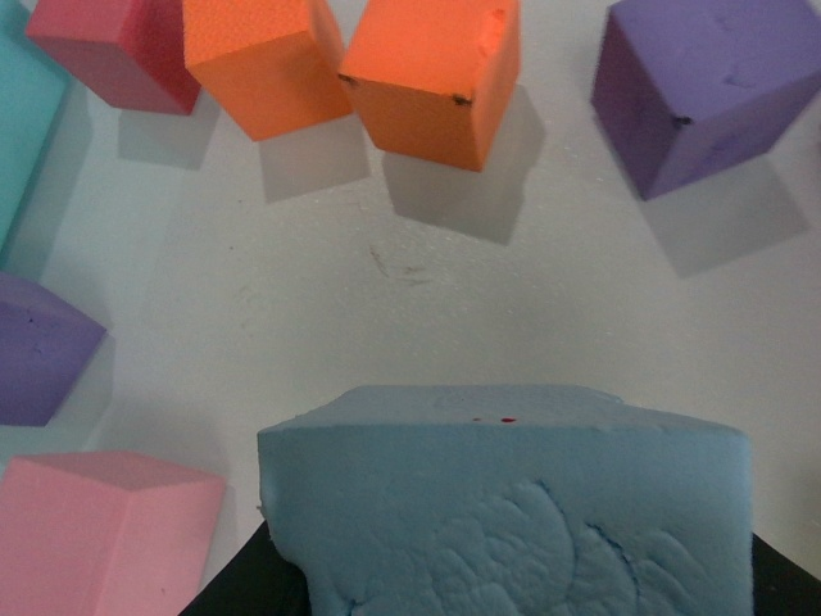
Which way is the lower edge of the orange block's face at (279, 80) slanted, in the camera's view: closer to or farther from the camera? farther from the camera
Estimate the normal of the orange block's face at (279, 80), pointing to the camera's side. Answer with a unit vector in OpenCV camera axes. x=0.17, y=0.94, z=-0.28
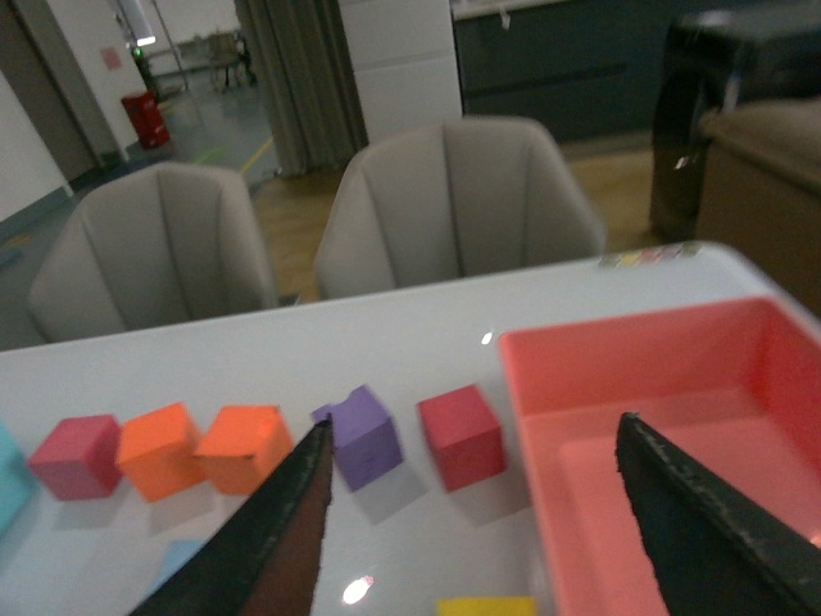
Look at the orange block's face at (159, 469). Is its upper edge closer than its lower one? yes
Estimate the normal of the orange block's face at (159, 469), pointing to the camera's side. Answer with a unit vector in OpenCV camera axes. x=0.36, y=0.47, z=-0.81
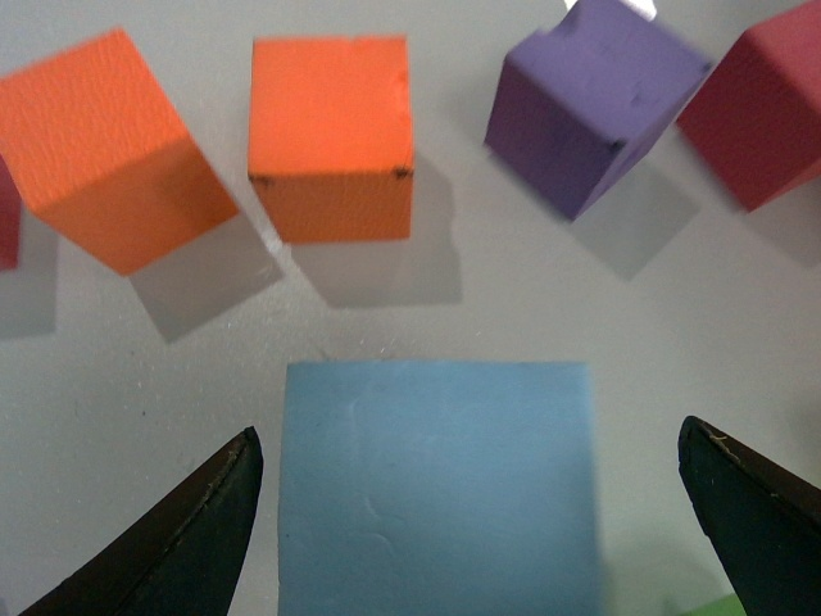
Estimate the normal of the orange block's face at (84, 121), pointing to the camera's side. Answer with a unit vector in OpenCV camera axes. x=0.04, y=-0.29, z=-0.95
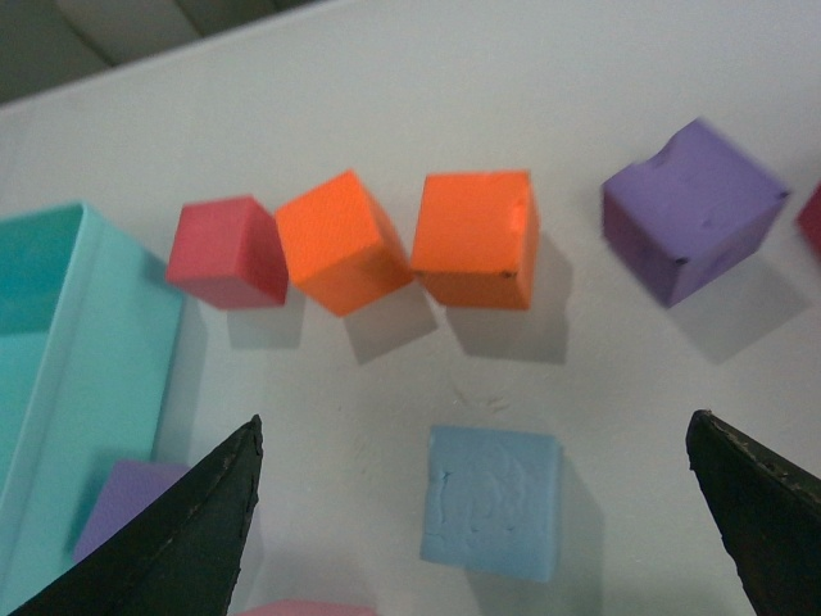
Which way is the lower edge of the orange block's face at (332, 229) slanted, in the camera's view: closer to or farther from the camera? closer to the camera
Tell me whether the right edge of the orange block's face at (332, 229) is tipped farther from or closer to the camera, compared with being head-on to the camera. closer to the camera
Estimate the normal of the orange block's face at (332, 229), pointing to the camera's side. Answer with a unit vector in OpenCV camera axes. x=-0.30, y=-0.33, z=-0.89
